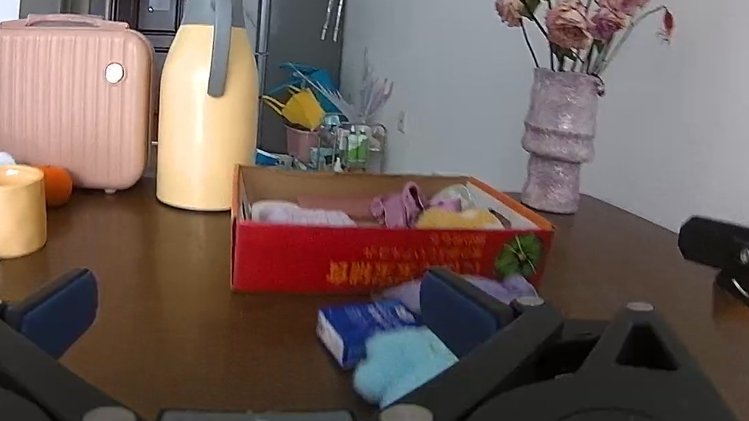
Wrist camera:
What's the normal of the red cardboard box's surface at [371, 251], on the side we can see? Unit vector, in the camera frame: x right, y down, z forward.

x=0.25, y=0.35, z=-0.90

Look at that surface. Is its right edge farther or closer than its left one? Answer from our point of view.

Farther.

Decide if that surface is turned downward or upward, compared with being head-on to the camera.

Down.

